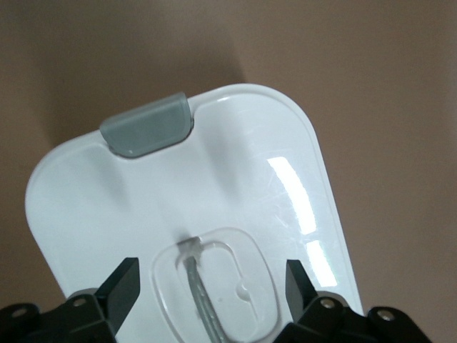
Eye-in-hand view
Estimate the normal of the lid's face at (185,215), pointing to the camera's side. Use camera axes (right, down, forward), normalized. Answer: x=0.06, y=0.23, z=-0.97
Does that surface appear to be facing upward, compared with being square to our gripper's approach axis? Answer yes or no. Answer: No
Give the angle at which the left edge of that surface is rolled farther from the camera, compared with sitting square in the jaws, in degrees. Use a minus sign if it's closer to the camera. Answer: -4
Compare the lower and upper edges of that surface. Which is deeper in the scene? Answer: The lower edge
